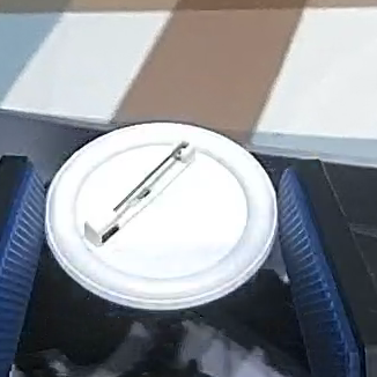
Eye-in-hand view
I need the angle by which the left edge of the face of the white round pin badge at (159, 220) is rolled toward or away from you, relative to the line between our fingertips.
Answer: away from me by 1°
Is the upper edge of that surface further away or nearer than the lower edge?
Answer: further away
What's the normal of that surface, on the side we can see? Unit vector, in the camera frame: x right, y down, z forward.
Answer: [0.01, -0.44, -0.90]
